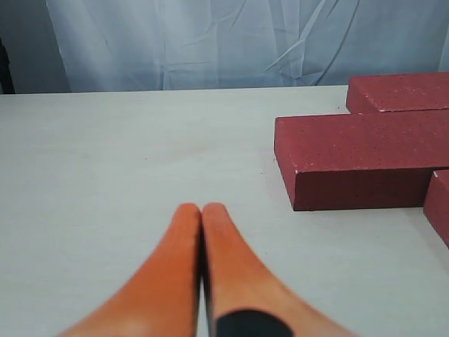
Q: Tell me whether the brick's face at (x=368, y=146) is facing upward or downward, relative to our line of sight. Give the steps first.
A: Normal (right, down, forward): (-0.02, -0.82, -0.57)
Result: upward
